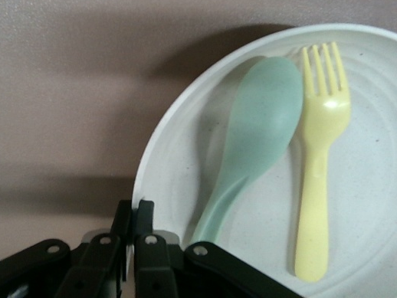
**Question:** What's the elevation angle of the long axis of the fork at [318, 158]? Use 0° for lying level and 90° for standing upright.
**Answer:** 1°

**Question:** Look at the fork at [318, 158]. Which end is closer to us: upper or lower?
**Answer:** upper

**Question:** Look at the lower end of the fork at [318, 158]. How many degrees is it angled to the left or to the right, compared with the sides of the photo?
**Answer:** 5° left

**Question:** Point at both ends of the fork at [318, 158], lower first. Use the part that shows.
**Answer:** [308, 281] and [327, 42]

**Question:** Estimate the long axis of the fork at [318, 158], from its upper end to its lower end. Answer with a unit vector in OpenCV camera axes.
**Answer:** [0.05, 0.91, 0.42]

